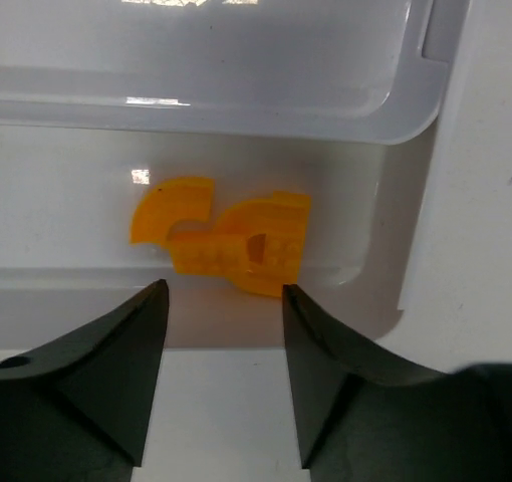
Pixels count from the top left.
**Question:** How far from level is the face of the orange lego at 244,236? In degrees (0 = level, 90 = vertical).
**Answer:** 11 deg

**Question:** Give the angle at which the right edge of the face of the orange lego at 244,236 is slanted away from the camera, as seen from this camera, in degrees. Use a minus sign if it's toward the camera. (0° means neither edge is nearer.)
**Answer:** 2

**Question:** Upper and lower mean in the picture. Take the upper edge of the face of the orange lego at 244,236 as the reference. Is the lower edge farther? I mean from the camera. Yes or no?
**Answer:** yes

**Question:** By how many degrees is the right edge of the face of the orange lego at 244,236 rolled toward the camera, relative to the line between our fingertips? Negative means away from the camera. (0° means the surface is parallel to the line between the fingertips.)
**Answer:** -2

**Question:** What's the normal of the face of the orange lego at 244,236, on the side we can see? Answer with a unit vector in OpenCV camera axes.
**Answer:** x=0.07, y=0.29, z=-0.96

